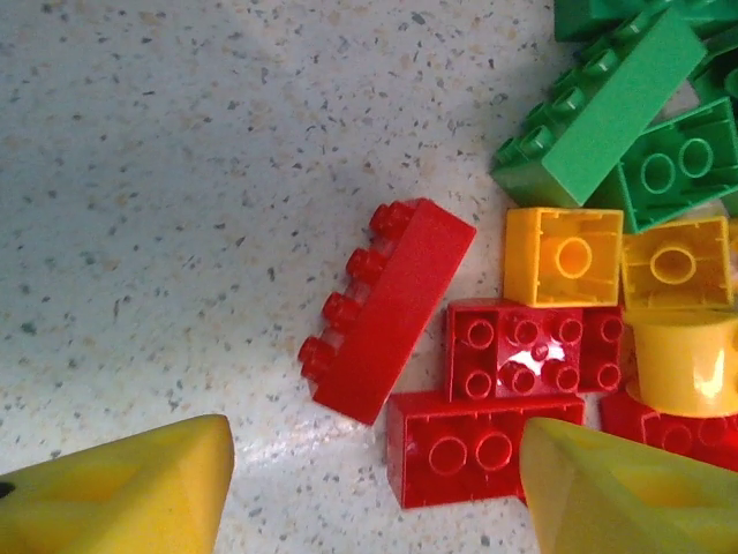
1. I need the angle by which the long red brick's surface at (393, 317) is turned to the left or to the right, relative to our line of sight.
13 deg right.
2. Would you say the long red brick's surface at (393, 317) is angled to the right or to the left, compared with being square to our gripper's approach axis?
Right.
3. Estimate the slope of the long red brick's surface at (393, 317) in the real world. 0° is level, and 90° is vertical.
3 deg.
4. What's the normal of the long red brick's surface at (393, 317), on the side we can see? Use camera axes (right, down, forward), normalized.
(0.16, 0.09, -0.98)
